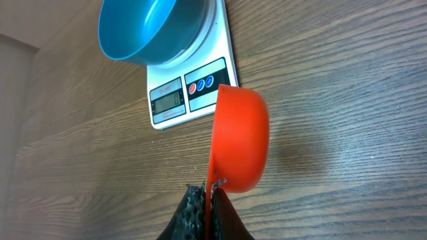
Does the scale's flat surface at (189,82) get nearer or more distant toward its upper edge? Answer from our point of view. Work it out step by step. Normal (right, down, forward): (-0.54, -0.07, -0.84)
Result: more distant
